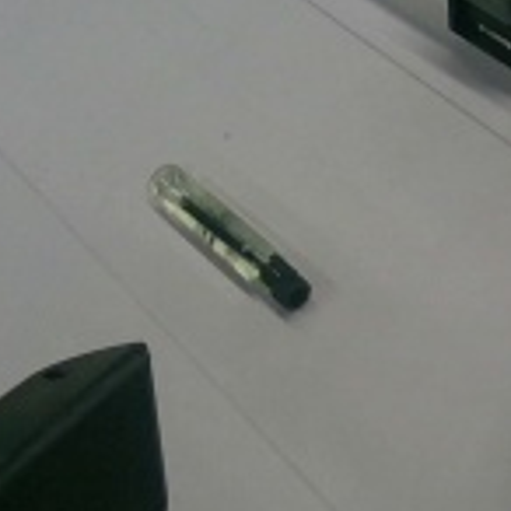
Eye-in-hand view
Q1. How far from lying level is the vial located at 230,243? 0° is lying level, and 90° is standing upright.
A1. 3 degrees

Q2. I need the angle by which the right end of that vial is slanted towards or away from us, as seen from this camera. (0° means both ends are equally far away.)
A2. towards by 40 degrees

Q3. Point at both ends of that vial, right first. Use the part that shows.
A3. 302,307 and 154,174

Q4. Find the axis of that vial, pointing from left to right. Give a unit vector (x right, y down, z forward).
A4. [0.58, 0.53, -0.61]

